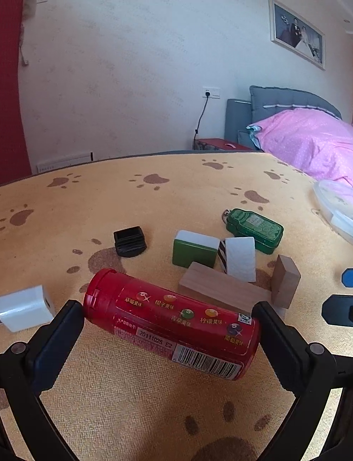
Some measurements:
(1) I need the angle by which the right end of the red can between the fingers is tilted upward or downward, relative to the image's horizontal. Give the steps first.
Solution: Ends: right (254, 355); left (88, 286)
Result: 23° down
